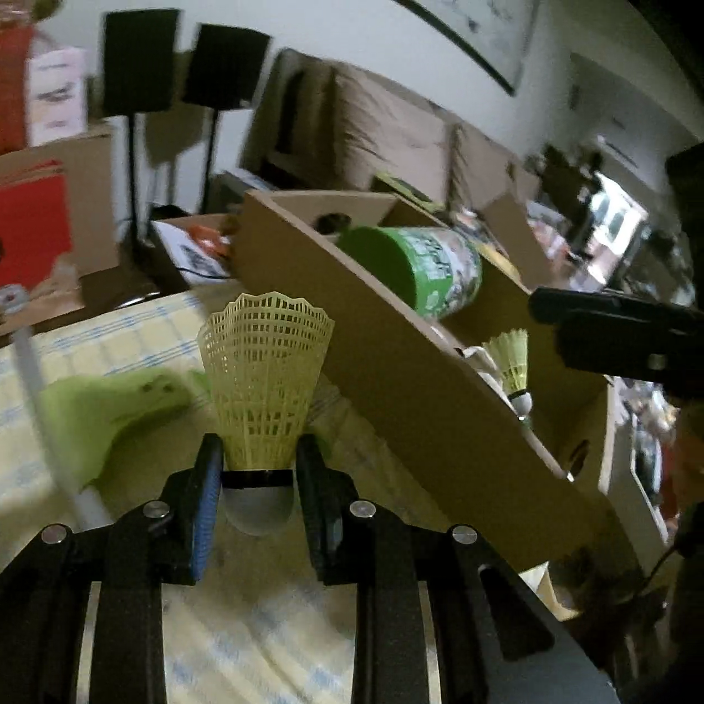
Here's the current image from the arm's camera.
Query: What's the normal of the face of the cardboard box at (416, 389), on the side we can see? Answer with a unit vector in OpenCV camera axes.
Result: x=-0.67, y=0.32, z=-0.67
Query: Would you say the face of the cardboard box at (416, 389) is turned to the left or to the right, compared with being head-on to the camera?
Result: To the left
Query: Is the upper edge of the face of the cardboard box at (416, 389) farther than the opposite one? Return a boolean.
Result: False
